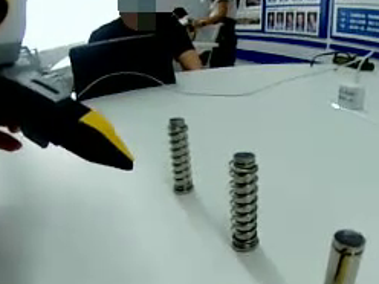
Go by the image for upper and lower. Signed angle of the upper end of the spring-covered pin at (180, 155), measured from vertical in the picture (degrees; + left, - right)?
6
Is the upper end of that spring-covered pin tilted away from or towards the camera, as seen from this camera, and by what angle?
Towards by 23°
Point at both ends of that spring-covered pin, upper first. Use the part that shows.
(176, 117) and (184, 193)
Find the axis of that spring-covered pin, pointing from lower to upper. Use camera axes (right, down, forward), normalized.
[-0.09, -0.93, -0.35]
